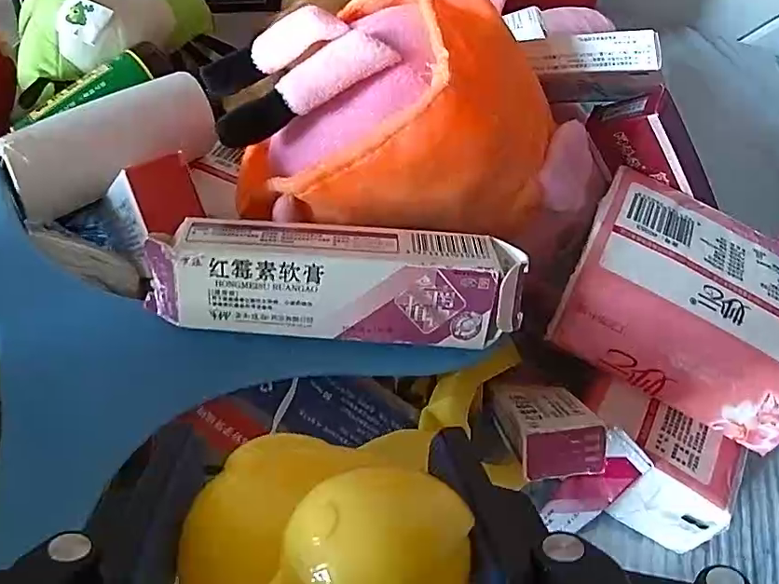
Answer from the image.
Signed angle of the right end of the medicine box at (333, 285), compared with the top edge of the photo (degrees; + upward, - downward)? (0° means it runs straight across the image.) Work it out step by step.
Ends: right (522, 302); left (144, 268)
Result: -5
